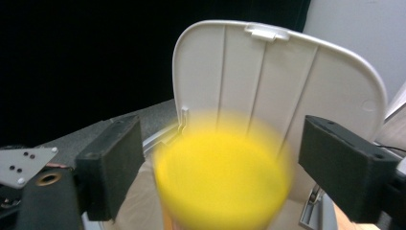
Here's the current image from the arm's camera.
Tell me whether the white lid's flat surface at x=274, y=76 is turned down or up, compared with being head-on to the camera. Down.
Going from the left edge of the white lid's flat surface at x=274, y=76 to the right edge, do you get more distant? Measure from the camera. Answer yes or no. No.
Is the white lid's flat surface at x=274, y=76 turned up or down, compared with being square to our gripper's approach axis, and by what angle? Down by 18°.
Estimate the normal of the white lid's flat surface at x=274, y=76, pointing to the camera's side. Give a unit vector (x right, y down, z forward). [-0.57, 0.48, -0.67]
